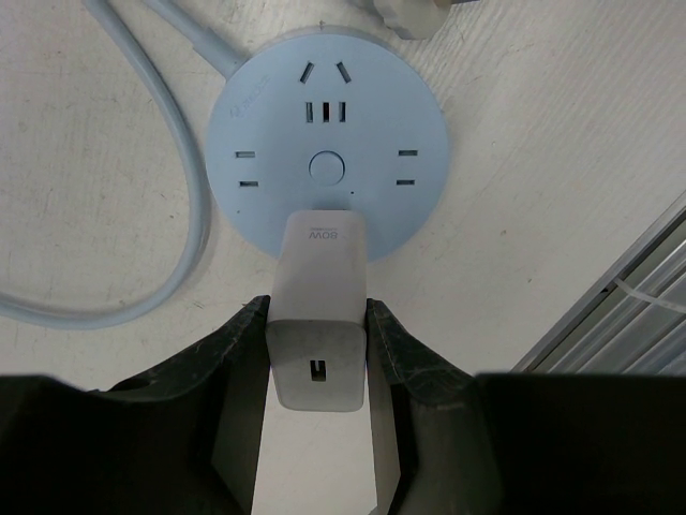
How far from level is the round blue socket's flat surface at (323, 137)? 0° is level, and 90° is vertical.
1 degree
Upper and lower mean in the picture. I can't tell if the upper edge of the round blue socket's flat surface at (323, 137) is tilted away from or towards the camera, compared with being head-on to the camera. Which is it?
towards
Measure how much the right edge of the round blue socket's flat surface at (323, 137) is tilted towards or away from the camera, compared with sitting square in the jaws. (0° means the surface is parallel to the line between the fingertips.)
1 degree away
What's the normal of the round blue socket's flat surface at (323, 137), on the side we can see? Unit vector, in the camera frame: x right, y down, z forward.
(0.02, 0.52, -0.85)
